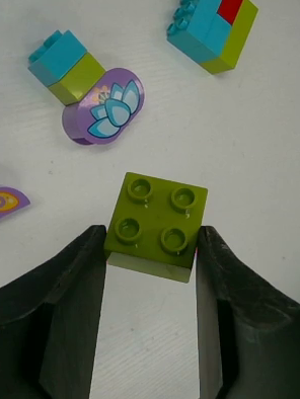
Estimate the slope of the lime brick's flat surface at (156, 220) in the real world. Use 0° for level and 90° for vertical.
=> 42°.
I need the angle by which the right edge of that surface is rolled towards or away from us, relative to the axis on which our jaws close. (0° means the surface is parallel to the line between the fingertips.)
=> 1° away from us.
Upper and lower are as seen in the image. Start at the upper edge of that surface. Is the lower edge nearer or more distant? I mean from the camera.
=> Nearer.
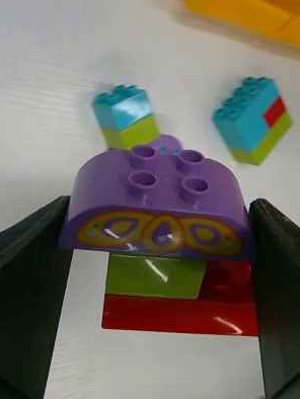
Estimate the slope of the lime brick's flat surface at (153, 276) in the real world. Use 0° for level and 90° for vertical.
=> 37°.
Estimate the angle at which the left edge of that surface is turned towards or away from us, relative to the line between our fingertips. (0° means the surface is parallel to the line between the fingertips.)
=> 2° towards us.
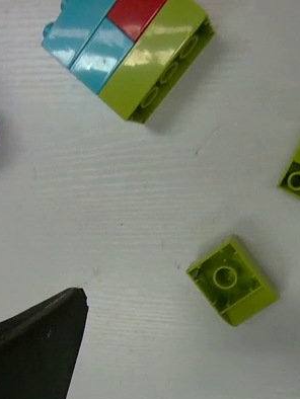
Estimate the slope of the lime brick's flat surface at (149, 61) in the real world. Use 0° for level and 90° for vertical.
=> 1°.
